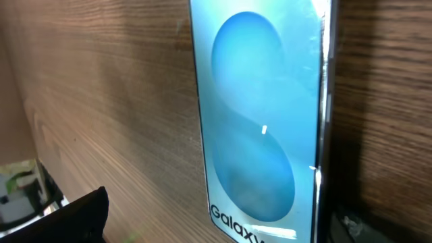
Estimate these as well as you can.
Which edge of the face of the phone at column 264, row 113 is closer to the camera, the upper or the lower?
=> Upper.
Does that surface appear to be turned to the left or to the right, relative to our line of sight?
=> Left.
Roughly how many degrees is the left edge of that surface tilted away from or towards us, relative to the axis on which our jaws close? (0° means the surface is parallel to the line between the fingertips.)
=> 43° away.
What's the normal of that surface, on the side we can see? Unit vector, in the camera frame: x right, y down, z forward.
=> (-0.68, 0.26, -0.69)
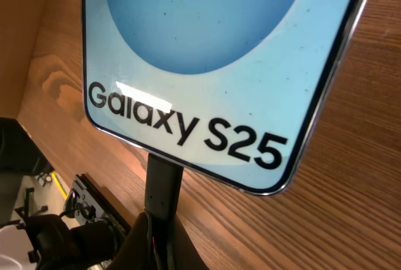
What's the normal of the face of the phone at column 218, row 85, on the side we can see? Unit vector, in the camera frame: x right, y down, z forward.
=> (-0.40, 0.26, -0.88)
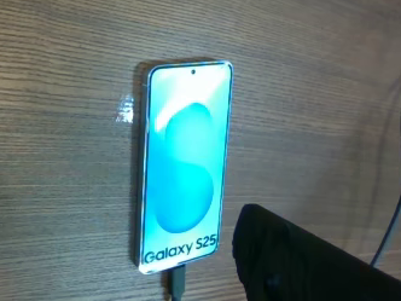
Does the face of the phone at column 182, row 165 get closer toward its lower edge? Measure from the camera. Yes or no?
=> No.
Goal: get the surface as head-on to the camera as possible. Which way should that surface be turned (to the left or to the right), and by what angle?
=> Turn it 41° left.
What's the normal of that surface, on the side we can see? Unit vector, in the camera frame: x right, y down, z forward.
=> (0.66, 0.29, -0.70)
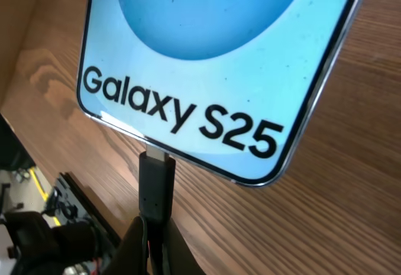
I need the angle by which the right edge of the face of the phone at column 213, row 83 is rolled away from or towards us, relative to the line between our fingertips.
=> 30° towards.
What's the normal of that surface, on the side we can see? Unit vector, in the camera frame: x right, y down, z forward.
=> (-0.34, 0.12, -0.93)
